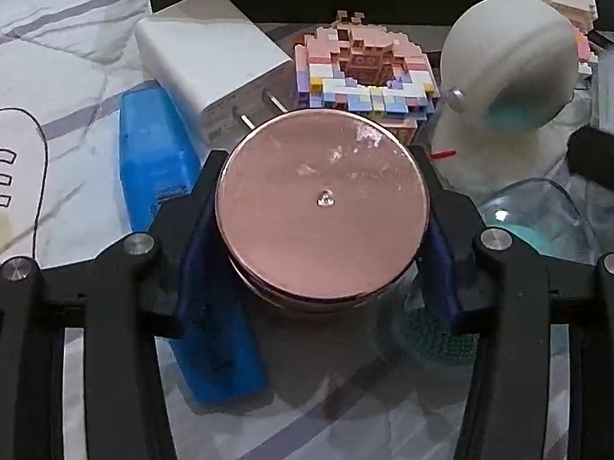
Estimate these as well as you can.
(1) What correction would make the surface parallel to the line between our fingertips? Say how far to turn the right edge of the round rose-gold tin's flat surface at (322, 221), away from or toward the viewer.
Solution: Turn it toward the viewer by 4 deg.
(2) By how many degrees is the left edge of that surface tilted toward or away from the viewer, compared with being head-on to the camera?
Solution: Toward by 6 deg.
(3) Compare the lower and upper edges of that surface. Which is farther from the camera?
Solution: Upper.
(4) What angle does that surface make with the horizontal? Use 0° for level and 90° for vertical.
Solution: 5 deg.
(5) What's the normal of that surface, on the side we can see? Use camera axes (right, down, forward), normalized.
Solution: [0.07, -0.25, -0.97]
